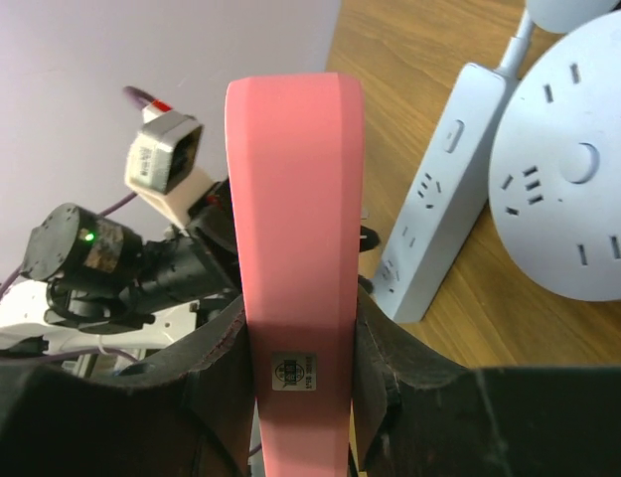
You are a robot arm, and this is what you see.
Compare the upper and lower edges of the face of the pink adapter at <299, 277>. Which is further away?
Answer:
Lower
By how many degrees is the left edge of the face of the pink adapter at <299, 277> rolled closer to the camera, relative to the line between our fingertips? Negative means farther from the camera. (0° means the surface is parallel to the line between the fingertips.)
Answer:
0
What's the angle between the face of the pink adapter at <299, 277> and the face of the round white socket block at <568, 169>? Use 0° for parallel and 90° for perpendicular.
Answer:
79 degrees
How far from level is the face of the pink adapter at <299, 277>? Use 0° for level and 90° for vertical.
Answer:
77 degrees
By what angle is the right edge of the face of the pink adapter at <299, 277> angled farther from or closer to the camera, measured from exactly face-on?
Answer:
Closer by 3 degrees
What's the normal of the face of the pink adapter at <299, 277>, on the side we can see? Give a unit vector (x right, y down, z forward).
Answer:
[-0.03, 0.44, -0.90]
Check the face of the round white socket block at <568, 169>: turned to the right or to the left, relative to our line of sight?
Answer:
Left
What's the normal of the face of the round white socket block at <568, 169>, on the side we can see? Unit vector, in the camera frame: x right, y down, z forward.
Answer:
[-0.98, -0.02, -0.20]
